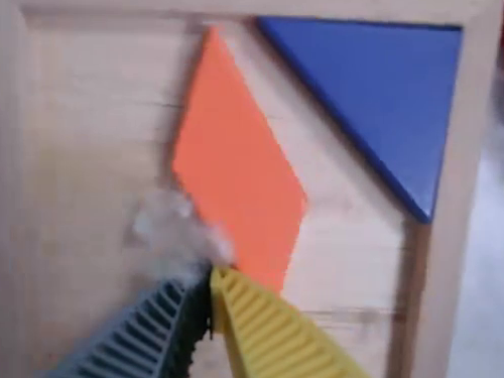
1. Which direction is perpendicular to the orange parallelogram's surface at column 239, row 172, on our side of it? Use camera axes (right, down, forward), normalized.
x=0.13, y=0.20, z=-0.97
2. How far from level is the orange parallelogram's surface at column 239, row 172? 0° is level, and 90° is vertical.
2 degrees
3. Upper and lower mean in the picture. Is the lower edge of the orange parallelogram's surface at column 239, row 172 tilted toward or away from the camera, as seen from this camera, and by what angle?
Away from the camera by 10 degrees
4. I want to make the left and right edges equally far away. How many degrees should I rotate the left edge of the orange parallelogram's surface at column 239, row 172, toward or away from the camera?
Turn it away from the camera by 6 degrees
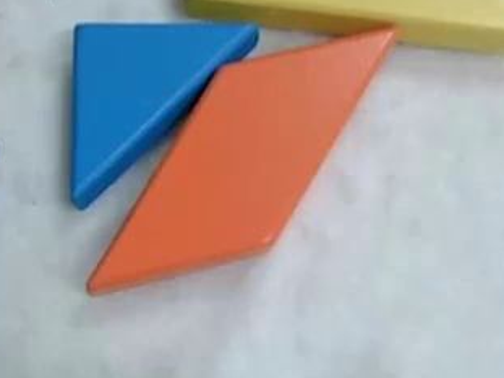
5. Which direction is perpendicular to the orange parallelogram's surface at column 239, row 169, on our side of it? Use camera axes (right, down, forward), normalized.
x=0.01, y=-0.28, z=-0.96
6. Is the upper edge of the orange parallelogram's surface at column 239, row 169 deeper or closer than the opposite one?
Deeper
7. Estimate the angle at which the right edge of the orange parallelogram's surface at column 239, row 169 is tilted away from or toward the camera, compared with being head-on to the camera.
0 degrees
